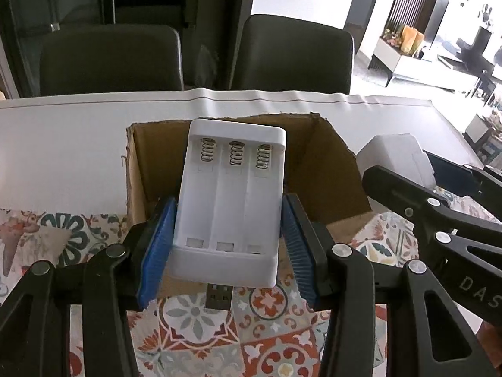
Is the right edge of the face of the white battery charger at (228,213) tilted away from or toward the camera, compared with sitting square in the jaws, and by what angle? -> toward the camera by 1 degree
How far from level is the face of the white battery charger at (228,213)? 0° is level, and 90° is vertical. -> 23 degrees
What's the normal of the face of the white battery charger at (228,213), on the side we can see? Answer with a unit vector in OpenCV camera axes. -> x=0.09, y=-0.22, z=-0.97
